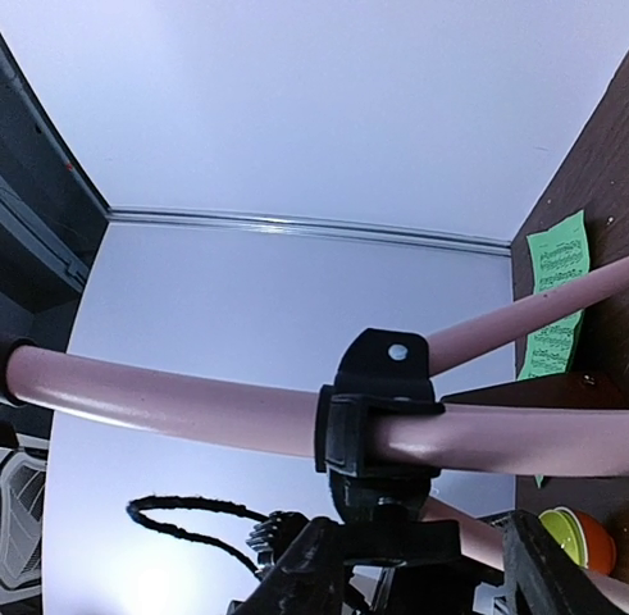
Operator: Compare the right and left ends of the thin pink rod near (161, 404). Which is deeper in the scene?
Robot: left
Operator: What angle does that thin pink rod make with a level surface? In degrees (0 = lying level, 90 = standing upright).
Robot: 89 degrees
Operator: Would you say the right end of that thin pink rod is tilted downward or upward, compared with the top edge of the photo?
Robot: down
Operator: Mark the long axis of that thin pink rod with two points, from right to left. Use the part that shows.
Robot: (315, 428) and (8, 367)
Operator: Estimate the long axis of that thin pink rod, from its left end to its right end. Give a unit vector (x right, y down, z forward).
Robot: [0.99, 0.11, -0.12]
